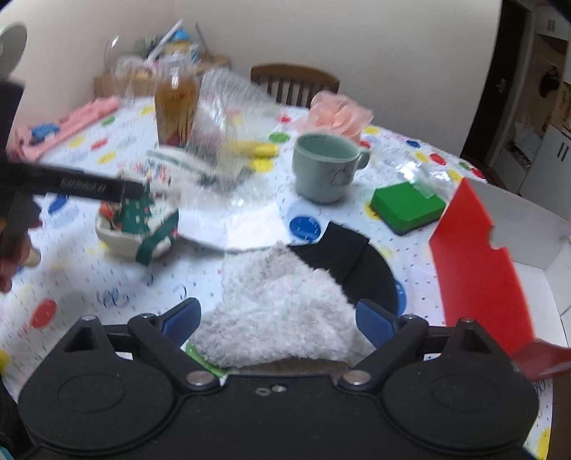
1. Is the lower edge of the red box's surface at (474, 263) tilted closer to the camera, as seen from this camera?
yep
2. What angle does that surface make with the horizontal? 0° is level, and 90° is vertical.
90°
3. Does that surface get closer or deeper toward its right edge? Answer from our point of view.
closer
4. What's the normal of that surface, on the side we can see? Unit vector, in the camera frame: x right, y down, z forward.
[-0.98, -0.19, 0.07]
